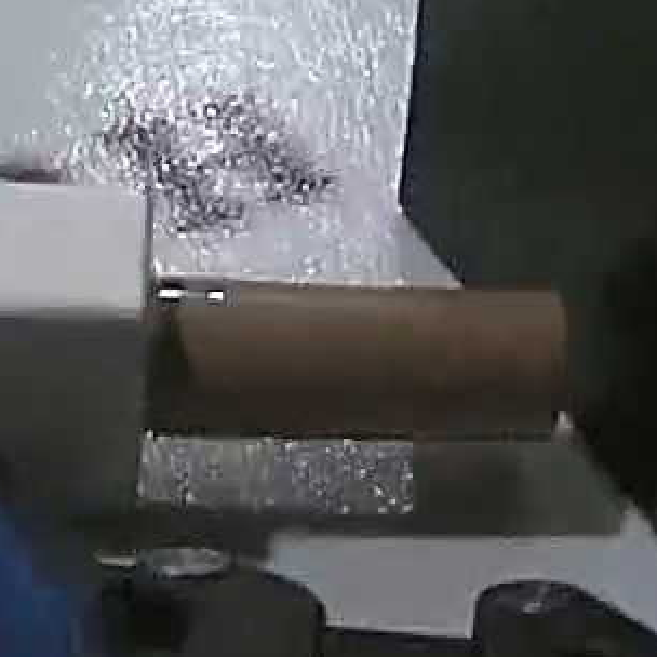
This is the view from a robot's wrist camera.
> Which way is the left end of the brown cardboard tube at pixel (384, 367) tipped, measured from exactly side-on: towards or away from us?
Towards.
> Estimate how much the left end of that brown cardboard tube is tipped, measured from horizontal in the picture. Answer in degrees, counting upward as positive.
1
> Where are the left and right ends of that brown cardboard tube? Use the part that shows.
(155, 362) and (612, 368)
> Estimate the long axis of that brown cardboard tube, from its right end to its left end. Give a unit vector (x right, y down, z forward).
x=-0.99, y=-0.03, z=-0.12
